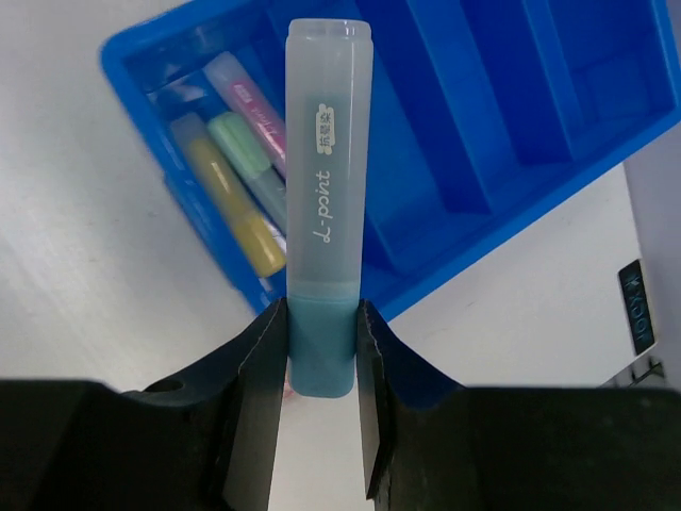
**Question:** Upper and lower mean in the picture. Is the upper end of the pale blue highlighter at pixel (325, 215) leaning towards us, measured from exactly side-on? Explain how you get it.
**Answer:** Ends: upper (331, 19); lower (319, 396)
Axis, lower to upper (right, down, forward): (0.04, -0.96, -0.29)
Result: Yes.

